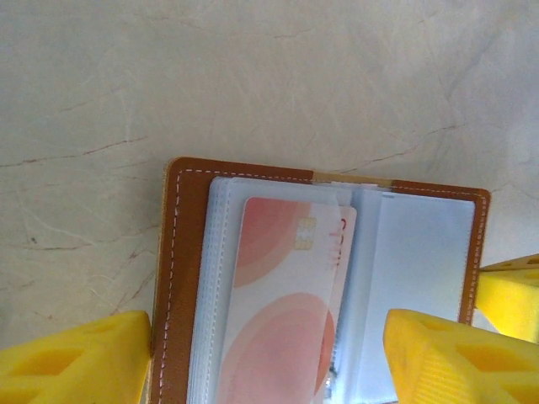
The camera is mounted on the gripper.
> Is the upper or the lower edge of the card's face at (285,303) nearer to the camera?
The upper edge
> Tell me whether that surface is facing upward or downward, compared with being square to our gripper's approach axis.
Upward
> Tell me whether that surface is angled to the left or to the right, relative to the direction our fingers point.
To the right
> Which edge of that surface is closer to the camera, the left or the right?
The left edge
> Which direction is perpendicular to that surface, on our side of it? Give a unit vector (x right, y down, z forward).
[0.55, 0.15, -0.82]
